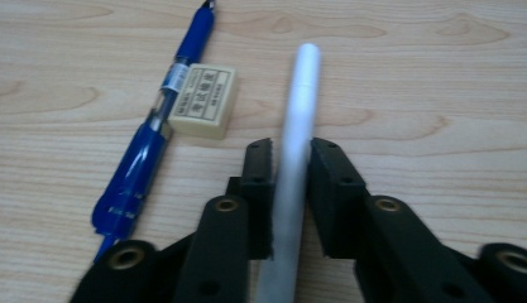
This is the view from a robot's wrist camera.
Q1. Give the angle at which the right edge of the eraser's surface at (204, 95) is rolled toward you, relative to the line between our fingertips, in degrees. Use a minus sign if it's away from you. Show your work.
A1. Normal (right, down, forward): x=-0.02, y=-0.47, z=-0.89
Line between the fingertips: x=1.00, y=0.01, z=0.01
Result: 2

